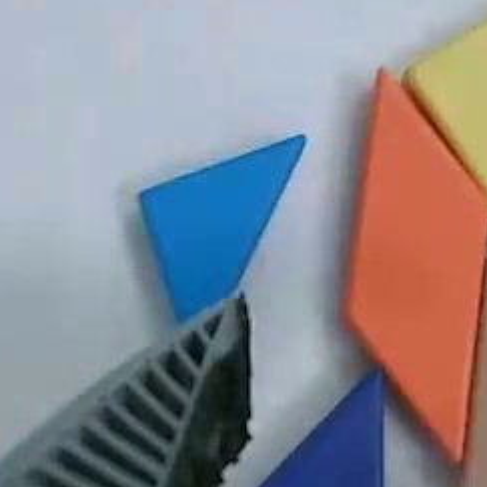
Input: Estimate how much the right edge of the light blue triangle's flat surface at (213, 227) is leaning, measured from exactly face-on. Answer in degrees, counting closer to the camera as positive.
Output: 2
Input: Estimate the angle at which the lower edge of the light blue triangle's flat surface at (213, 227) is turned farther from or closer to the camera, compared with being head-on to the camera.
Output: Closer by 6°.
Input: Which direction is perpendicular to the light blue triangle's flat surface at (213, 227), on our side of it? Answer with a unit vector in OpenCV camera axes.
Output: [0.00, -0.09, -1.00]
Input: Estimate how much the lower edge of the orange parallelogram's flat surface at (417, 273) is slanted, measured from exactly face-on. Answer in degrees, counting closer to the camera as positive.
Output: 4
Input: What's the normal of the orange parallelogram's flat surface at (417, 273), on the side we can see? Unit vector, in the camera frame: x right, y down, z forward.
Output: [-0.04, -0.11, -0.99]
